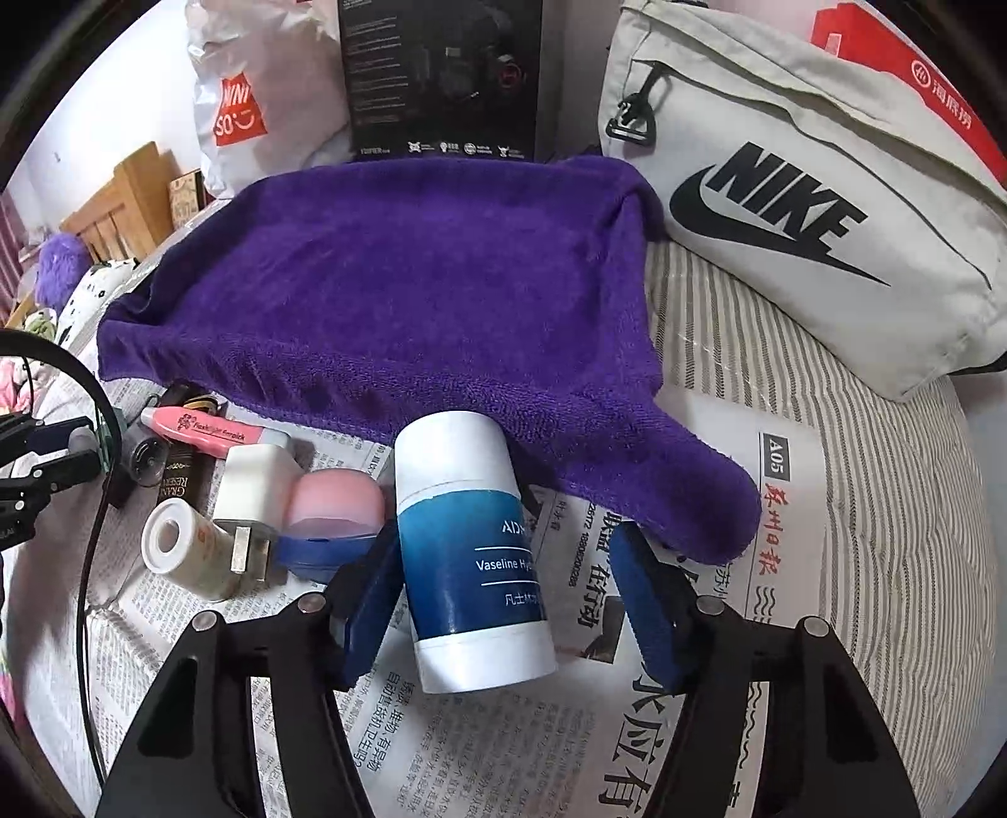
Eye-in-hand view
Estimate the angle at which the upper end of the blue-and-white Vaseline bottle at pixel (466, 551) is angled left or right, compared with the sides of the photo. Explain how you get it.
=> Ends: upper (451, 410); lower (486, 689)
Result: left by 7 deg
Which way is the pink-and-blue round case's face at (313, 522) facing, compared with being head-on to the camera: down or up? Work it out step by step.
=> Normal (right, down, forward): [0.13, -0.57, -0.81]
Result: up
